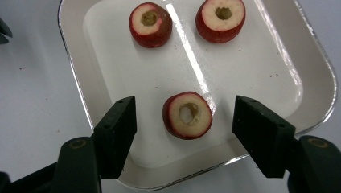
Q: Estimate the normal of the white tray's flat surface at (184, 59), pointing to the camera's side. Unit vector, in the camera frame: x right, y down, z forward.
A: (-0.07, -0.11, -0.99)
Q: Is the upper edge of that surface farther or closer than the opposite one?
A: farther
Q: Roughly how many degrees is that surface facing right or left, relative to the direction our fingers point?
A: left by 5°
